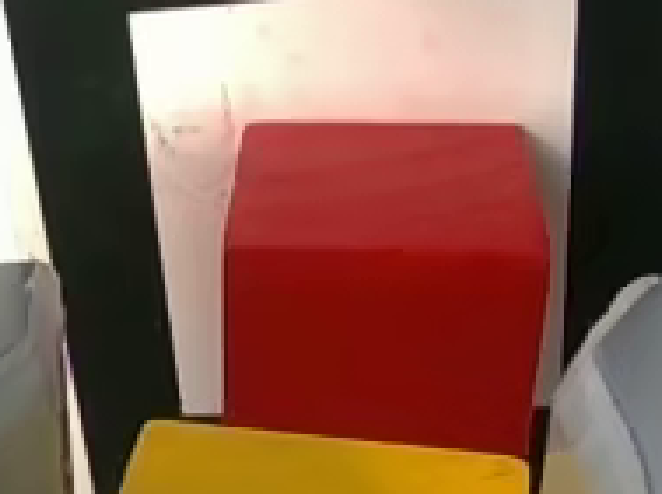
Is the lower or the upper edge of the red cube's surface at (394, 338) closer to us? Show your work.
Normal (right, down, forward): [-0.05, 0.41, -0.91]
Result: Upper.
